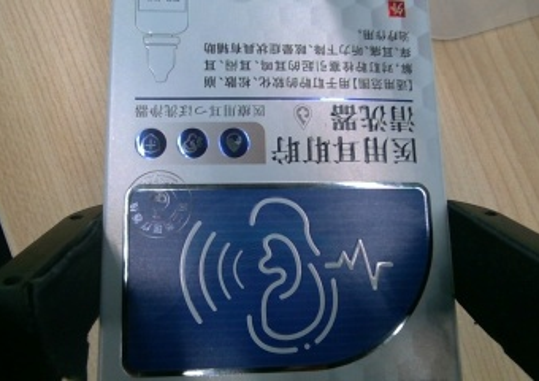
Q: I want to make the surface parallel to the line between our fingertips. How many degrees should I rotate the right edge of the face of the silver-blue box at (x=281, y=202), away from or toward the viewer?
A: Turn it 4 deg toward the viewer
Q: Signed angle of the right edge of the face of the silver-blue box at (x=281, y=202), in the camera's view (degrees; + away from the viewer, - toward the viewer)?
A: 10
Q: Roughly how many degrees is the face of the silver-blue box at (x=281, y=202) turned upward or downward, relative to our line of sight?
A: 6 deg up
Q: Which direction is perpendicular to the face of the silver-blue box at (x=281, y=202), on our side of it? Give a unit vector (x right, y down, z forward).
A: x=0.14, y=-0.13, z=-0.98
